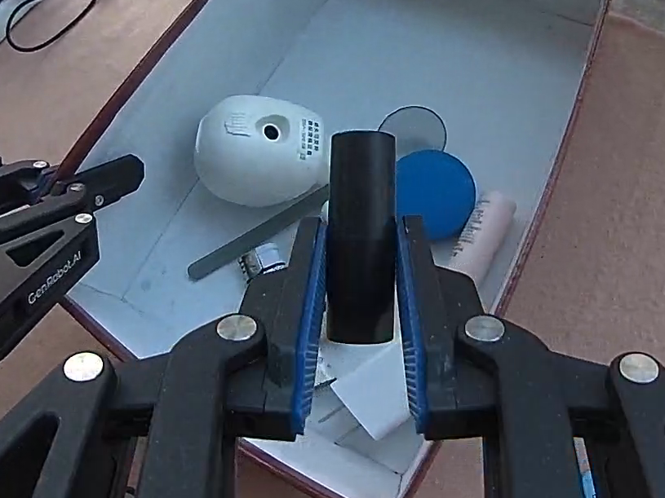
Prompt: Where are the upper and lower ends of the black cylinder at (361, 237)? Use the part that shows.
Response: (361, 130) and (360, 344)

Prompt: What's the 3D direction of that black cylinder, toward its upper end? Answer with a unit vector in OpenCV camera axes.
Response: (0.01, -1.00, -0.08)

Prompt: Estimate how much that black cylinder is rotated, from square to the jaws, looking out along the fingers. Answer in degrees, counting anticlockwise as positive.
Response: 0

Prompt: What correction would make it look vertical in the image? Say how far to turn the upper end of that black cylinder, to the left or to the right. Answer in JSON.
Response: {"turn": "left", "degrees": 1}

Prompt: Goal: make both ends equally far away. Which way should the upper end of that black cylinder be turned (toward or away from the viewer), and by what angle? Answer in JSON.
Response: {"turn": "away", "degrees": 3}

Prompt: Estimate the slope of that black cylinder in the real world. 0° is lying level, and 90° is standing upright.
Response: 21°.

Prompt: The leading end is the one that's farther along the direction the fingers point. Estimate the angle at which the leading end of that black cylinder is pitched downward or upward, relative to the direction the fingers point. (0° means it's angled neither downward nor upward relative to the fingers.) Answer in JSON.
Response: {"direction": "up", "degrees": 63}

